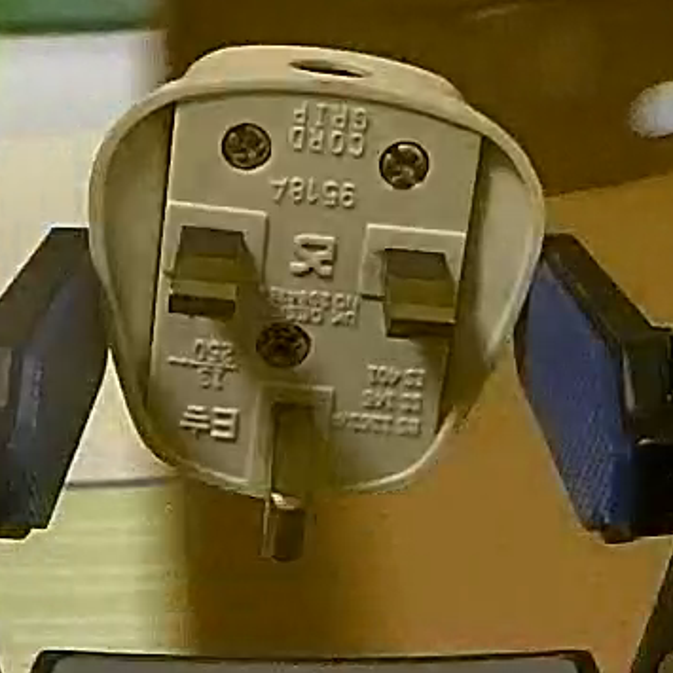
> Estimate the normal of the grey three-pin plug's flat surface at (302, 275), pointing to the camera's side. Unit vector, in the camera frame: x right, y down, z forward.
[0.00, 0.26, -0.96]
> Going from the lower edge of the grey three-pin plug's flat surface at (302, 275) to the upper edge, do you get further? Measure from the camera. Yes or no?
No.
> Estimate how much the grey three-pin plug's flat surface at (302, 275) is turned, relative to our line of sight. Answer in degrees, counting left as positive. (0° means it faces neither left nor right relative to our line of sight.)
1
